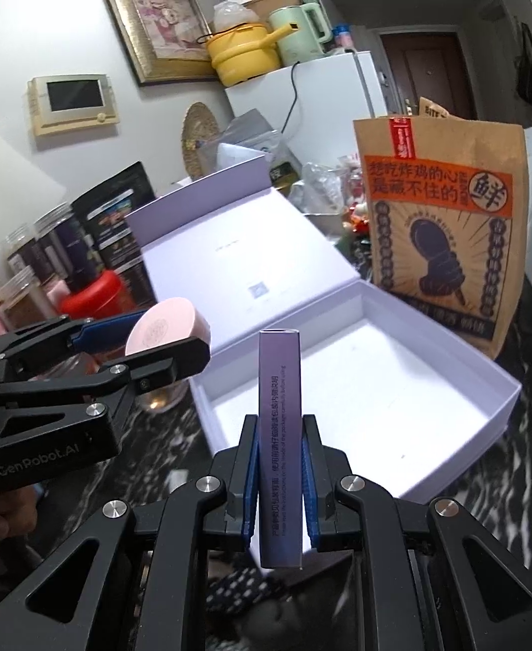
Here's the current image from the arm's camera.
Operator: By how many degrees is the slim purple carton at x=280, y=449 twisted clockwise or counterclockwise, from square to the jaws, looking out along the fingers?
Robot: 1 degree counterclockwise.
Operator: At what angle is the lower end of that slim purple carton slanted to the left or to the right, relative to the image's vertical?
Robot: 1 degree to the right.
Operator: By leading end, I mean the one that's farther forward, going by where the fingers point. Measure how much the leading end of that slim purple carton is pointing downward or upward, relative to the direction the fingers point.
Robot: 58 degrees upward.
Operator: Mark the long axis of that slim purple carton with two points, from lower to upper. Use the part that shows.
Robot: x=281, y=567 and x=279, y=329
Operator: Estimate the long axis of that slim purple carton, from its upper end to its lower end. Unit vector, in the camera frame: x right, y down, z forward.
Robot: (-0.01, 0.94, -0.35)
